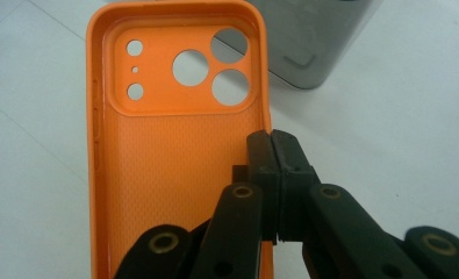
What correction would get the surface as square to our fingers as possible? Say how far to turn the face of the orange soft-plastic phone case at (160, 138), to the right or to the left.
turn it 1° left

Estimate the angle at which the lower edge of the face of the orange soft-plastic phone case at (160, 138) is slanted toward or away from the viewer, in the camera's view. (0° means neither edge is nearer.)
0°

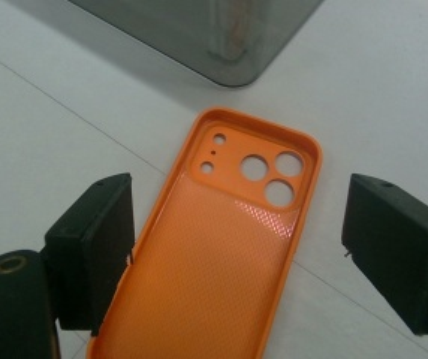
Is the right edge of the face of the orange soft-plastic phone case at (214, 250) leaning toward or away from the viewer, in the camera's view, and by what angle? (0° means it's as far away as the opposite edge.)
1° toward

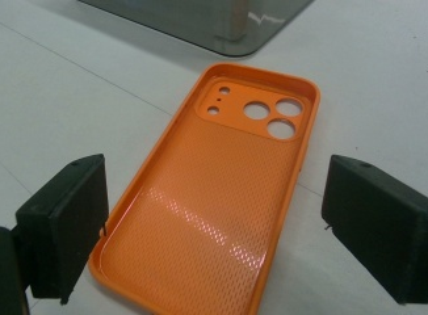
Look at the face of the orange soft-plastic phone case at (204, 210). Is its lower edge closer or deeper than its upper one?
closer

